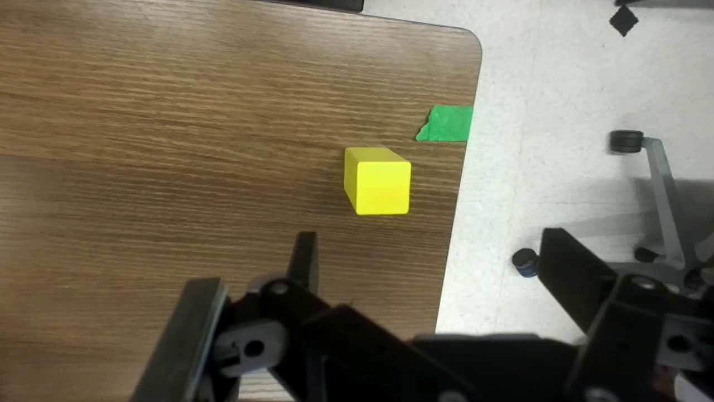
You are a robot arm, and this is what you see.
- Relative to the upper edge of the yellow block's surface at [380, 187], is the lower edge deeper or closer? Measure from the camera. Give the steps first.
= Normal (right, down, forward): x=0.14, y=0.28, z=-0.95
Result: Deeper
